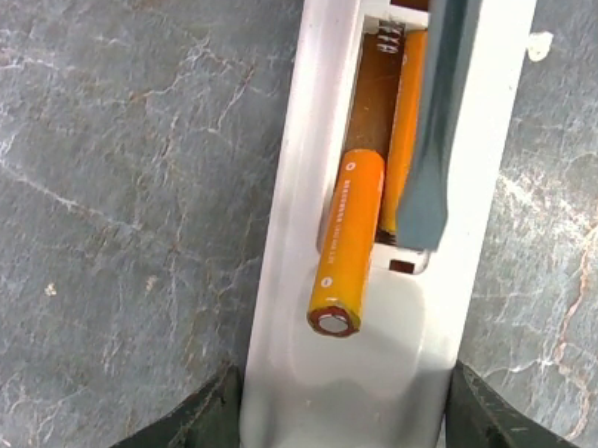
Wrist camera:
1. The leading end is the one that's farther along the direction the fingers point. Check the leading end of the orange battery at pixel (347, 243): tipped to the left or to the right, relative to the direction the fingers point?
right
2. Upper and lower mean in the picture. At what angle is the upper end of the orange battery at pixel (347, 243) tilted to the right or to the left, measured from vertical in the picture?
10 deg right
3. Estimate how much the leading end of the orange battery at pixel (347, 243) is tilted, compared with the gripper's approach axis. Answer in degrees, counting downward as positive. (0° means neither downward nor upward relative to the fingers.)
-11
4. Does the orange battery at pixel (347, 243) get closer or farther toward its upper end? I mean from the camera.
farther
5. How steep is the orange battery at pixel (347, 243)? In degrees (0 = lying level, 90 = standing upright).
39 deg
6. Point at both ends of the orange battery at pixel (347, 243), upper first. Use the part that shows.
(364, 149) and (330, 336)
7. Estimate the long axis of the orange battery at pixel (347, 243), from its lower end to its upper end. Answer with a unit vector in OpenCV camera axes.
x=0.19, y=-0.78, z=0.59
